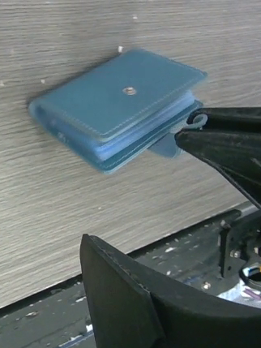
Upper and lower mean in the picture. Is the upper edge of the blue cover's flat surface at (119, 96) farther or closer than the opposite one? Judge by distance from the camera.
Farther

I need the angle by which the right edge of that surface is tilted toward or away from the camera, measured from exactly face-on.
0°

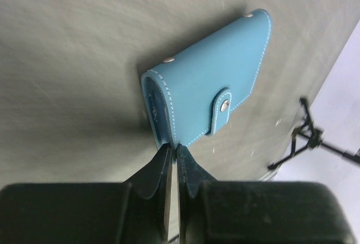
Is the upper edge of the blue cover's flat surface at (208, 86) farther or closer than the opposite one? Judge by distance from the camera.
Closer

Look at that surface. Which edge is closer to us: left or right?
The left edge

